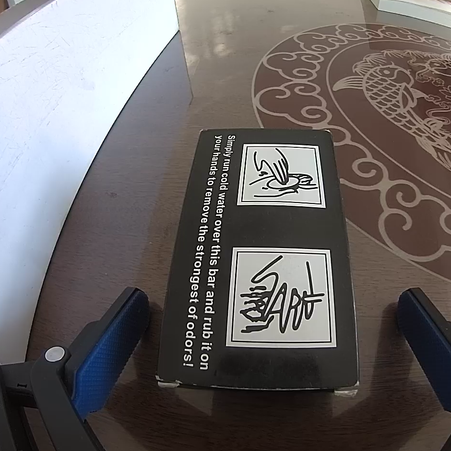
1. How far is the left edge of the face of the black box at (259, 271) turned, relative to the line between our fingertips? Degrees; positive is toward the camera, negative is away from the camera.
-1
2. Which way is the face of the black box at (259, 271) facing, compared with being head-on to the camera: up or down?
Up.
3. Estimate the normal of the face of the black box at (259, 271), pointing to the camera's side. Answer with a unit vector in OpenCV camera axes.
(-0.13, -0.51, -0.85)
